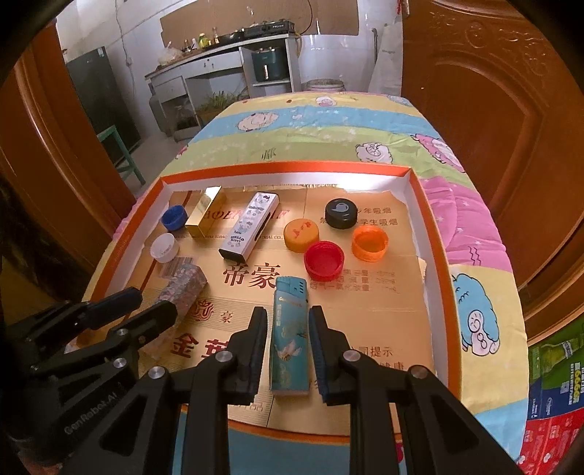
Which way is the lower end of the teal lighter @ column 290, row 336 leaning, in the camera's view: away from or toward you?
toward
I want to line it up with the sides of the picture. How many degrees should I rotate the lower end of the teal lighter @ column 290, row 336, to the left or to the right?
turn it right by 1 deg
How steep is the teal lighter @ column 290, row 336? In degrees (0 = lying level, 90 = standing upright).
6 deg
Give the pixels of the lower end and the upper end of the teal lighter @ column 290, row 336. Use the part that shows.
column 289, row 395 and column 292, row 276
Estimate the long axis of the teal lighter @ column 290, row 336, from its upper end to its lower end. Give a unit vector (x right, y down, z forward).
x=-0.02, y=0.70, z=-0.71
